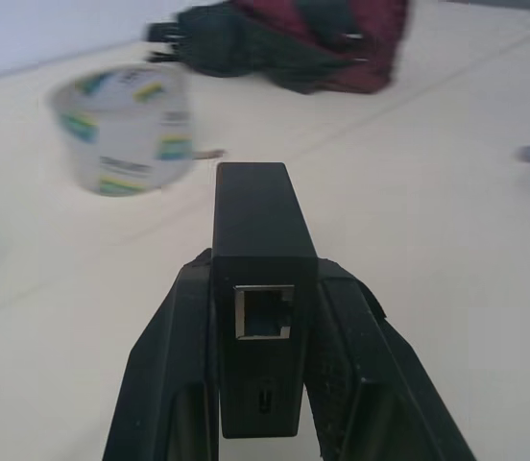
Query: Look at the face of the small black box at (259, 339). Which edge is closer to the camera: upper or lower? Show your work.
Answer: Normal (right, down, forward): x=0.03, y=0.39, z=-0.92
Result: The upper edge.
